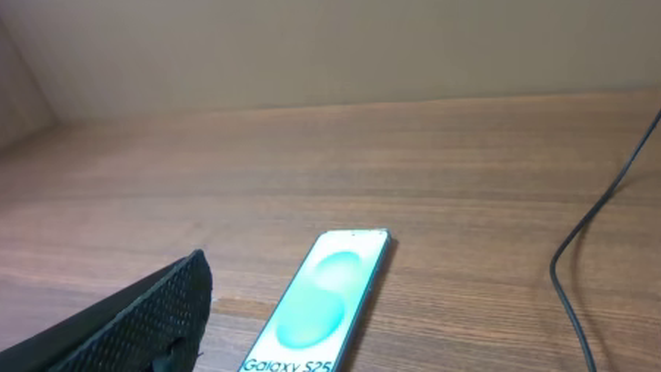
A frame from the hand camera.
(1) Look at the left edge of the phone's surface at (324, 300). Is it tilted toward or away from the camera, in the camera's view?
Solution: Away from the camera
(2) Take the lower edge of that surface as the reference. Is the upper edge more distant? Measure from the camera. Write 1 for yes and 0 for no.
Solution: 1
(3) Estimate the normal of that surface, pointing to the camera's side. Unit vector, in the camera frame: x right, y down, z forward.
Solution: x=-0.29, y=-0.83, z=-0.48
